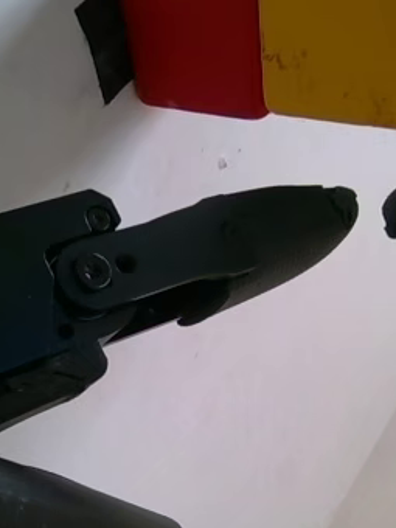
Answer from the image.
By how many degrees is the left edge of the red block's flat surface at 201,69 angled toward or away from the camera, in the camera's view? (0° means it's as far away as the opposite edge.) Away by 35 degrees
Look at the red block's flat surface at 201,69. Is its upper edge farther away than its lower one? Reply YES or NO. NO
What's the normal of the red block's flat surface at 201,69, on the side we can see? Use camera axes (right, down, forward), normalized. x=-0.55, y=0.53, z=-0.64
